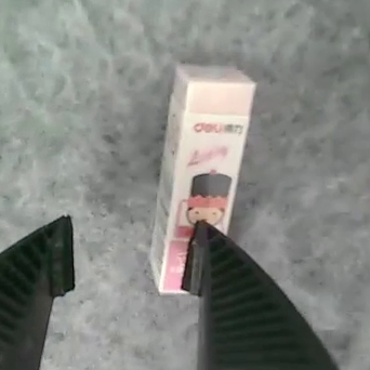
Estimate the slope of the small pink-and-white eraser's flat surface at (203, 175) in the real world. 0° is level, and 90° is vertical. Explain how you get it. Normal (right, down, forward): x=0.16, y=0.45, z=-0.88
Up: x=0.14, y=0.40, z=-0.90
Result: 3 degrees
